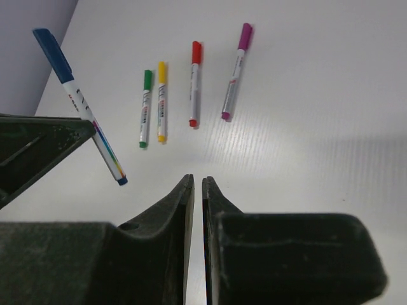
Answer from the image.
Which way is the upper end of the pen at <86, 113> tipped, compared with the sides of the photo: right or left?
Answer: left
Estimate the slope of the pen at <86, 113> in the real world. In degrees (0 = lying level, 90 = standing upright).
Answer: 42 deg
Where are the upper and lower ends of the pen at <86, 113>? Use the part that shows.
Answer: <39, 28> and <124, 184>
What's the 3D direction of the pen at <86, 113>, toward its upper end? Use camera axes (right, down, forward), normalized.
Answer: (-0.37, -0.88, -0.30)
